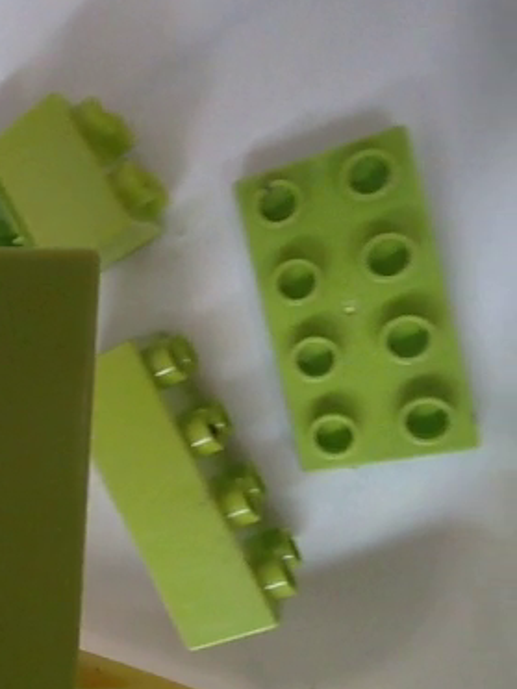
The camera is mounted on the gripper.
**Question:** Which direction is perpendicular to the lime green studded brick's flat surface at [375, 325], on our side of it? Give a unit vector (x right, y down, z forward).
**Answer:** [-0.14, 0.03, -0.99]

